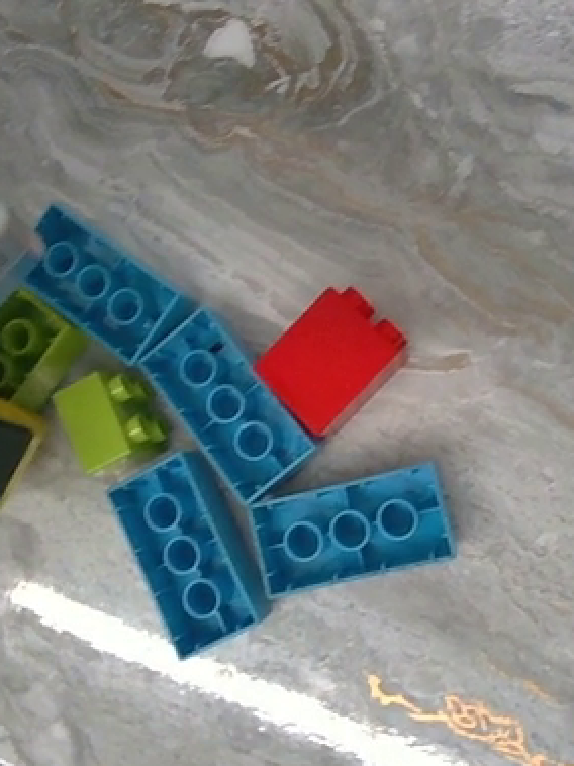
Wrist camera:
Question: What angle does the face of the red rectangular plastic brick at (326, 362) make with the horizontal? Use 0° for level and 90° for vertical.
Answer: 1°

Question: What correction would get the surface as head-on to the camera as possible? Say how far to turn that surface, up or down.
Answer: turn it down by 5°

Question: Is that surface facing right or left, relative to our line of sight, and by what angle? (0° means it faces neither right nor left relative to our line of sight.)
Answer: left by 11°

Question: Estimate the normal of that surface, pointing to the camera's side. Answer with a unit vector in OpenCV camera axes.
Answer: [-0.23, -0.06, -0.97]

